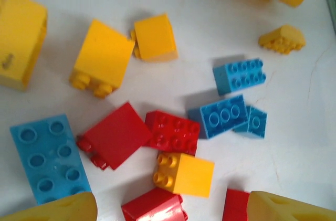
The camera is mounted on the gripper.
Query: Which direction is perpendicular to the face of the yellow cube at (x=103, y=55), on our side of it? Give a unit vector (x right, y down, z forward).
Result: [0.51, -0.11, -0.85]
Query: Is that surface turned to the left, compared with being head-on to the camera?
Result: No.
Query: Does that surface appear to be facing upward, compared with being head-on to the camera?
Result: Yes.
